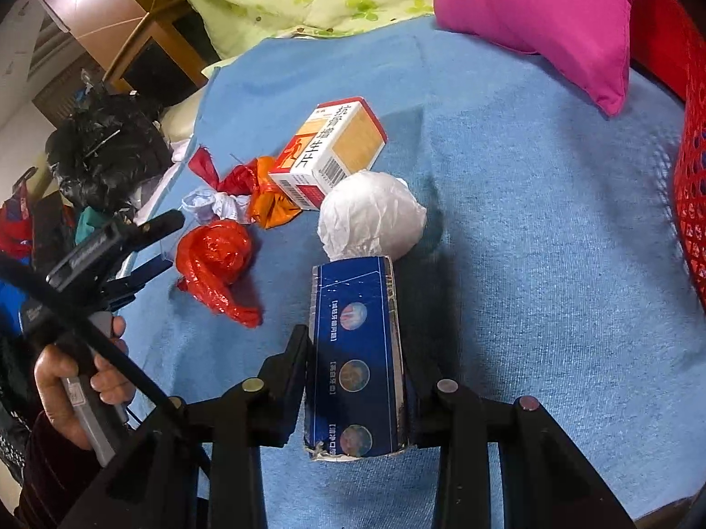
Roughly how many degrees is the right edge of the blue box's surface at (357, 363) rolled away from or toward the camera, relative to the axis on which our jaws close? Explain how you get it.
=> Normal (right, down, forward): [-0.28, -0.56, -0.78]
Line between the fingertips: [1.00, 0.00, 0.03]
Result: toward by 17°
